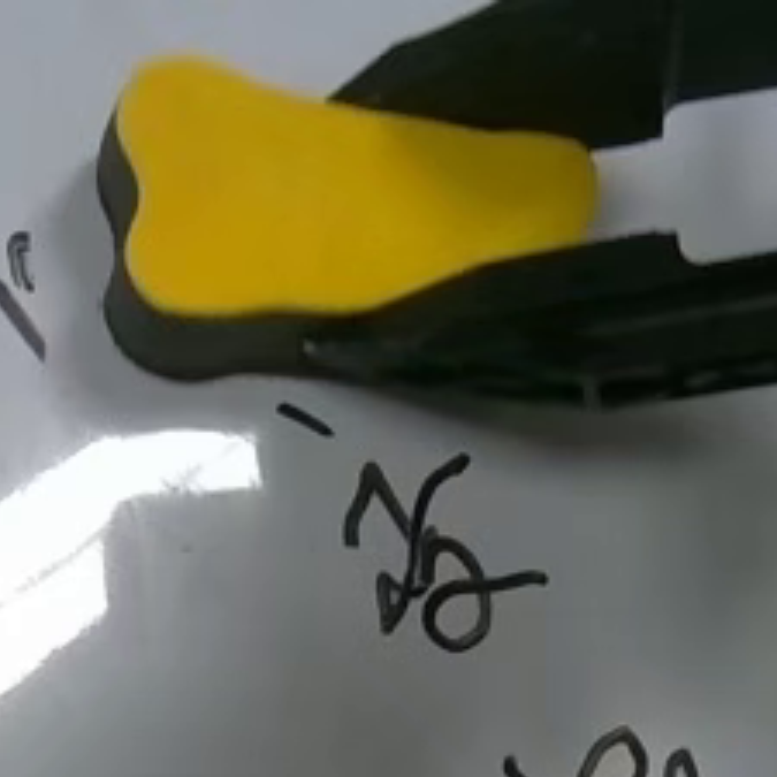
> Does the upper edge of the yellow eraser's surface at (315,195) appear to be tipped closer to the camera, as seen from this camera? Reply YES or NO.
NO
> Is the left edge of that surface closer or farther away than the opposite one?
closer
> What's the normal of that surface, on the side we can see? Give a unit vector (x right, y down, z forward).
[0.35, -0.31, -0.88]
